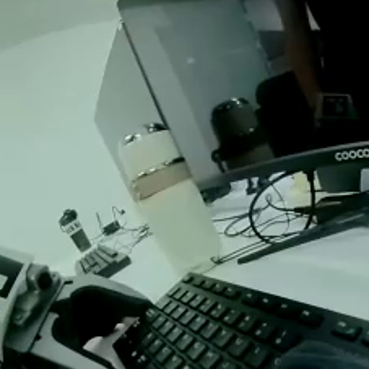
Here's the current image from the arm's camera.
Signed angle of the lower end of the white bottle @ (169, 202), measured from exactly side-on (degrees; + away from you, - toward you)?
5
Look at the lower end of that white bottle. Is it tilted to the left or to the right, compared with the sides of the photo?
Right
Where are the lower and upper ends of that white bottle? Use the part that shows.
(202, 269) and (137, 129)
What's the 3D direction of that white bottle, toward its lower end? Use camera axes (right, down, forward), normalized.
x=0.39, y=0.92, z=0.05
